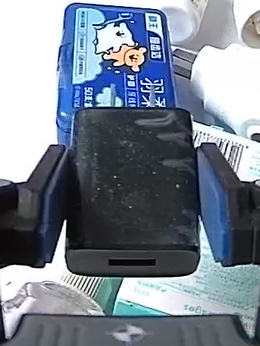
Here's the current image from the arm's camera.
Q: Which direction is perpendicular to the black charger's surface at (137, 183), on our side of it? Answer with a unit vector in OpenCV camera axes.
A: (0.00, -0.50, -0.87)
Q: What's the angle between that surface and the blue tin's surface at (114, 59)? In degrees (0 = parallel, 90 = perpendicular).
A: 9°.
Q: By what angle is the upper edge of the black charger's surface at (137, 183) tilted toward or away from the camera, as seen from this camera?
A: 29° away from the camera.
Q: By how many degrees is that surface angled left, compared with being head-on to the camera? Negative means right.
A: 0
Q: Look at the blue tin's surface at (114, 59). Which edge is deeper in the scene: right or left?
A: The right edge.
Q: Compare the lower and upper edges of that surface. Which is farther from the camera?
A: The upper edge.
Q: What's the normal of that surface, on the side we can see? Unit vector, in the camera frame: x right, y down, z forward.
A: (0.12, -0.57, -0.82)
